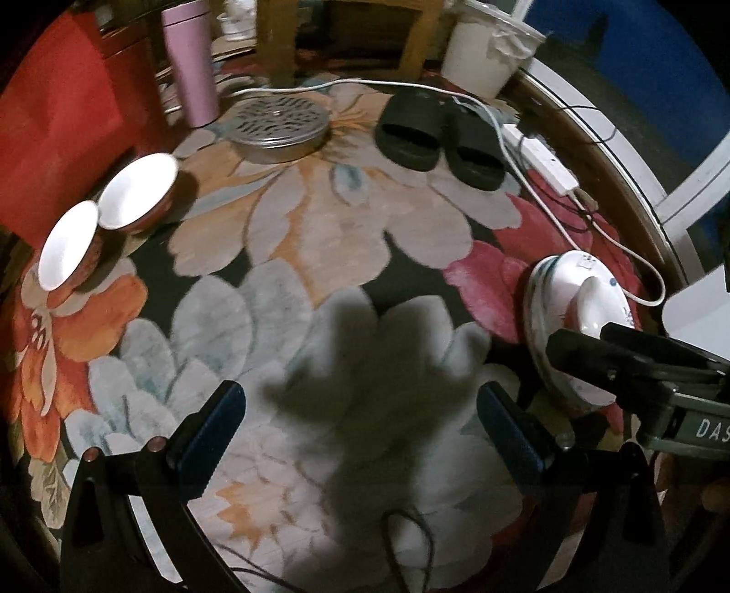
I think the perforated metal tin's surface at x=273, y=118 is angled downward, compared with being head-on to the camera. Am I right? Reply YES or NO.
NO
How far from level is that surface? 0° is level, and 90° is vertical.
1°
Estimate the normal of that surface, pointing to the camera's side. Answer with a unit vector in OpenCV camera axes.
x=0.17, y=-0.40, z=-0.90
